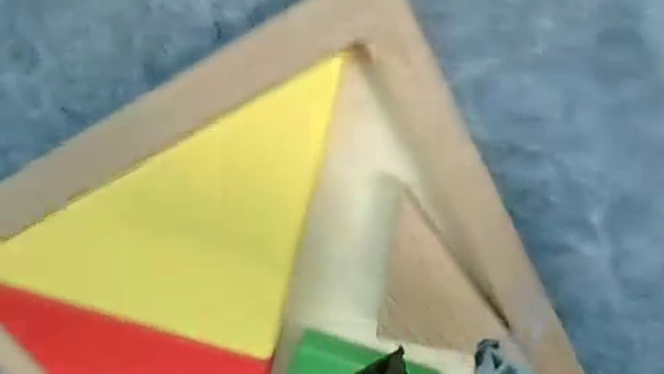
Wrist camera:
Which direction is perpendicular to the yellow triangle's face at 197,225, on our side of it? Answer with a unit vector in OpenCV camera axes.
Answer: (-0.21, 0.29, -0.94)
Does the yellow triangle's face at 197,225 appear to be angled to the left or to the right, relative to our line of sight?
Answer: Left.
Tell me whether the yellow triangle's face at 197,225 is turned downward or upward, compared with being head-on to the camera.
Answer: Down.
